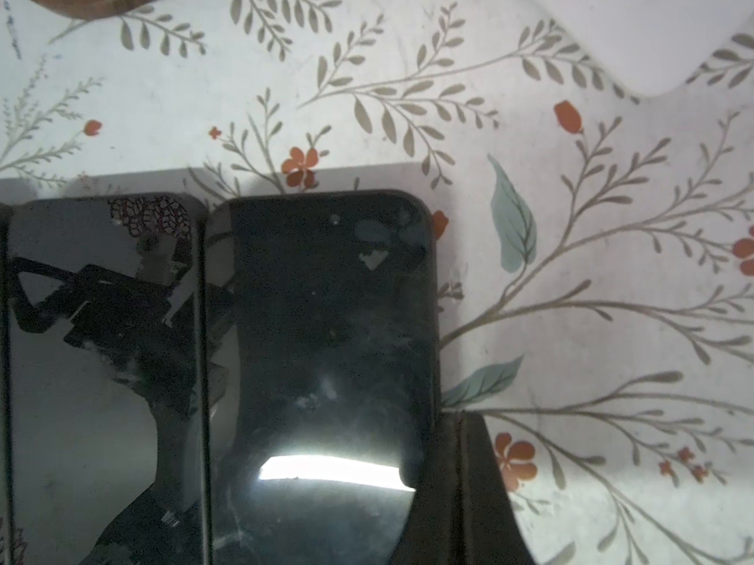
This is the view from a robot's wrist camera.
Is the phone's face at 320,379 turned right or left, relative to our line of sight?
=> Left.
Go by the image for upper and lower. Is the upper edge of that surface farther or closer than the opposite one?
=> Closer.
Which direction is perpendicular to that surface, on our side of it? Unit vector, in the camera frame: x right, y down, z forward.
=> (-0.35, 0.13, -0.93)
